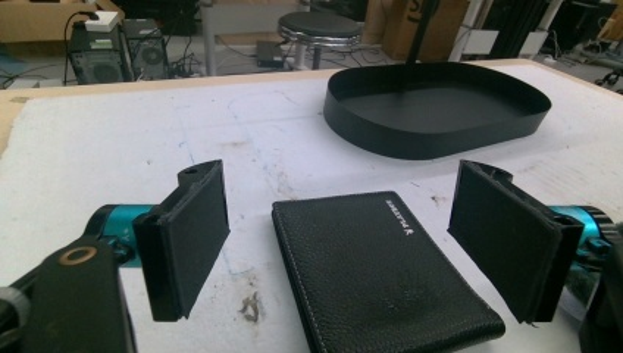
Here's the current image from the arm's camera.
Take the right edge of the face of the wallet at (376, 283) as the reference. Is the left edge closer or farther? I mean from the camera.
Closer

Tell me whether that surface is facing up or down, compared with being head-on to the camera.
Up

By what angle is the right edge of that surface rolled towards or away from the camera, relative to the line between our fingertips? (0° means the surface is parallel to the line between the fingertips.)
Away by 4 degrees

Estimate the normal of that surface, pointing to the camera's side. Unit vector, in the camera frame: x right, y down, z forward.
[0.07, -0.78, -0.62]

